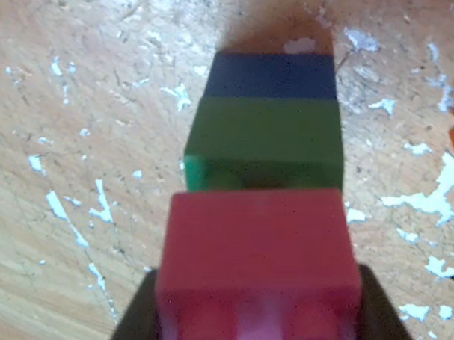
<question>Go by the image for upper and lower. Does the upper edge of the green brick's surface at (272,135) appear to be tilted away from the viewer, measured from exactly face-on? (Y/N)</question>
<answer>Y</answer>
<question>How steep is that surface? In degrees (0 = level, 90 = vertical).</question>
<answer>87°</answer>
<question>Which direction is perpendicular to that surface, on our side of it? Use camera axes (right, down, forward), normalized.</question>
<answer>(-0.04, -0.71, -0.70)</answer>
